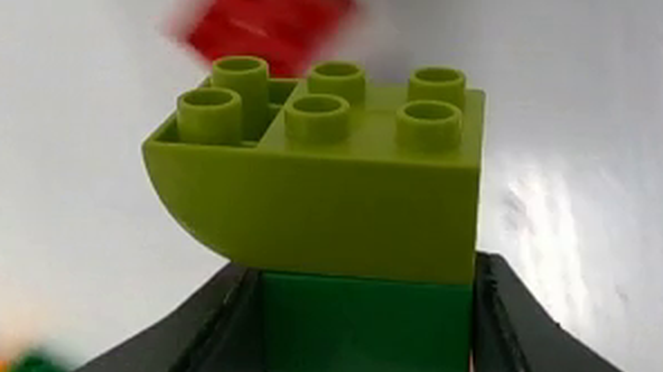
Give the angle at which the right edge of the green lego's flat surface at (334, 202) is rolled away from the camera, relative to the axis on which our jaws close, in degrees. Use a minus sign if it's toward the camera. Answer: -3
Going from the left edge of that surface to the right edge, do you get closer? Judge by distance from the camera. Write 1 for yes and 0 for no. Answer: 1
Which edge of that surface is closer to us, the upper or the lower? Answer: The upper edge.
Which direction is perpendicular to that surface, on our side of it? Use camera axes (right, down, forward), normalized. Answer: (-0.14, 0.47, -0.87)
